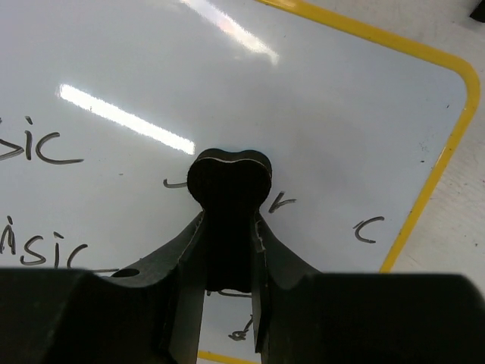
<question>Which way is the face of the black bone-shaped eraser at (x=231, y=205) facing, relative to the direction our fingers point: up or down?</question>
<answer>Up.</answer>
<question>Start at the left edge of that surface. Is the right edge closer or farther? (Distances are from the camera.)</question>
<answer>Closer.</answer>
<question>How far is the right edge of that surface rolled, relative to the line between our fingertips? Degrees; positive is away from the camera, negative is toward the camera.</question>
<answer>-7</answer>
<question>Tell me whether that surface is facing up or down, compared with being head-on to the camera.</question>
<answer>Down.</answer>
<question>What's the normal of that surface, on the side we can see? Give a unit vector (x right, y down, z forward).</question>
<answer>x=-0.12, y=0.30, z=-0.95</answer>
